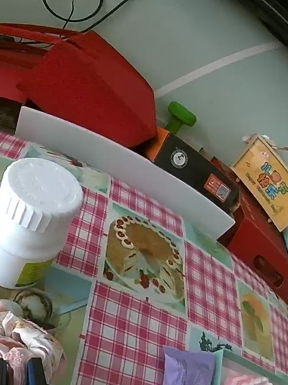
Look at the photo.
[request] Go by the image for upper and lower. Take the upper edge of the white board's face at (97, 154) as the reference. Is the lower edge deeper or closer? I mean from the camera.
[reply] deeper
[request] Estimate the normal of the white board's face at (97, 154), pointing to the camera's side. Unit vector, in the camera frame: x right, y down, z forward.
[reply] (0.09, 0.39, -0.92)
